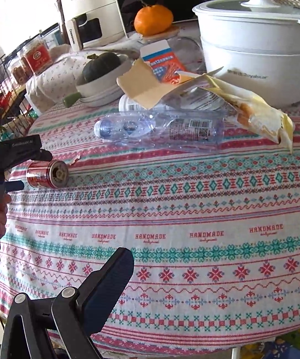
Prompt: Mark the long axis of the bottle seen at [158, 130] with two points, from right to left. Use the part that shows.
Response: [223, 132] and [93, 132]

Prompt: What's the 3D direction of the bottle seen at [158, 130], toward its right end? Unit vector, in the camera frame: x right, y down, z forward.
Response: [0.81, 0.12, -0.58]

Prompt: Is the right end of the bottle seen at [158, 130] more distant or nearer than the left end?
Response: nearer

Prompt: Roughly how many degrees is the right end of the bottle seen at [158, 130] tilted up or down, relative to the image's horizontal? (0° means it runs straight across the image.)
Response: 0 degrees

